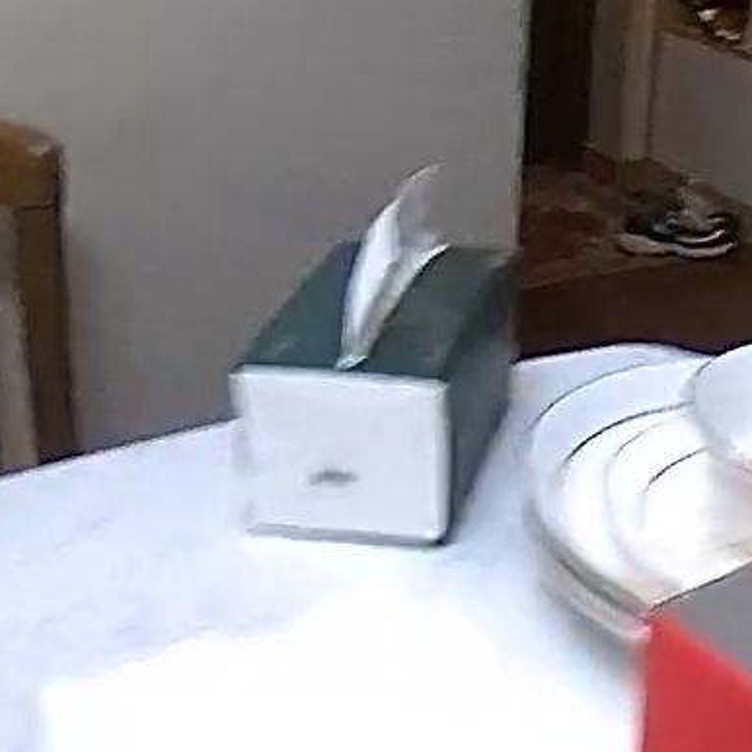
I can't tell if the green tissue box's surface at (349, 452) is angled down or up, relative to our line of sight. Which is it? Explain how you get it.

Normal (right, down, forward): [-0.26, 0.42, -0.87]
Result: Down.

